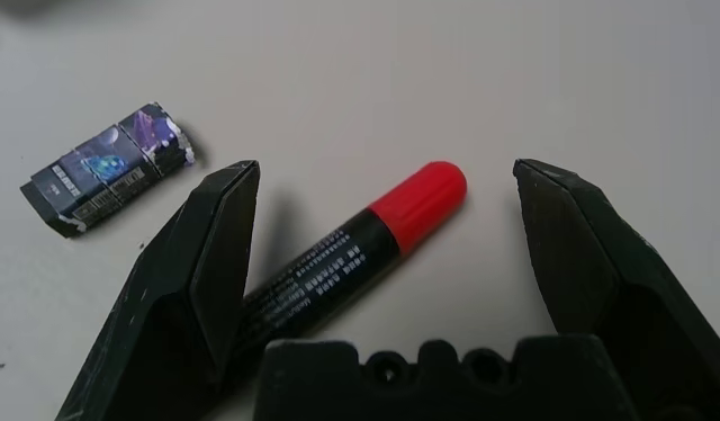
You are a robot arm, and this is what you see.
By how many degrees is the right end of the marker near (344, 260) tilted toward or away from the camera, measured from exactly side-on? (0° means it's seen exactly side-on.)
16 degrees away

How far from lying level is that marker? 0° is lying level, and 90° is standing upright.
2 degrees

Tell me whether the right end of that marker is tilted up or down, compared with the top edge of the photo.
Up

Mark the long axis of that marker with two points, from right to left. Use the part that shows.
(460, 171) and (215, 359)

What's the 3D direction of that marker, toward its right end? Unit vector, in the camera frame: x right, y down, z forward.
[0.76, -0.55, 0.34]

